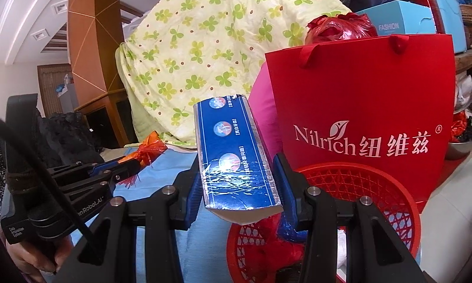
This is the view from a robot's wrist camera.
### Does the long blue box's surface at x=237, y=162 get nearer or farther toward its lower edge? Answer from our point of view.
nearer

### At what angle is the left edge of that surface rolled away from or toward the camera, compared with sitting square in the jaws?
3 degrees away

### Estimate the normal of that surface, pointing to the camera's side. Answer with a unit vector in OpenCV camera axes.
(-0.06, -0.52, -0.85)

